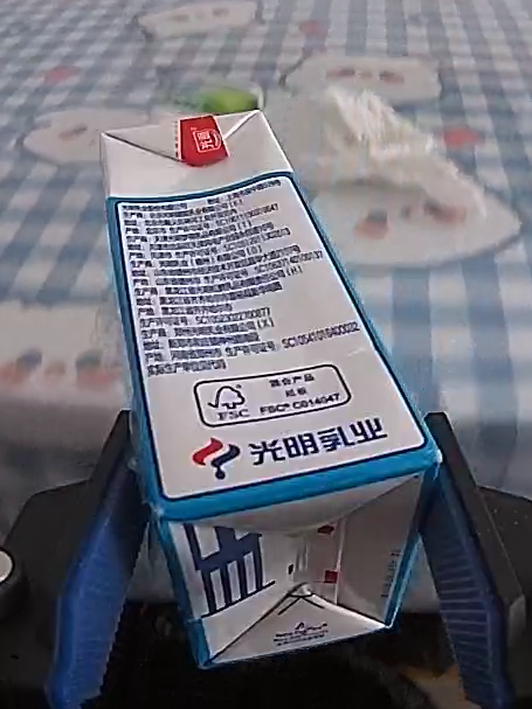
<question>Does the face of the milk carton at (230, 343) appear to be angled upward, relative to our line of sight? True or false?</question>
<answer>true</answer>
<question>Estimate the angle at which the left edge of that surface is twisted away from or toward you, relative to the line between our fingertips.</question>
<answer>0 deg</answer>
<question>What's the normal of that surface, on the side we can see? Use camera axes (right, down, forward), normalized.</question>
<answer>[-0.02, -0.67, -0.74]</answer>
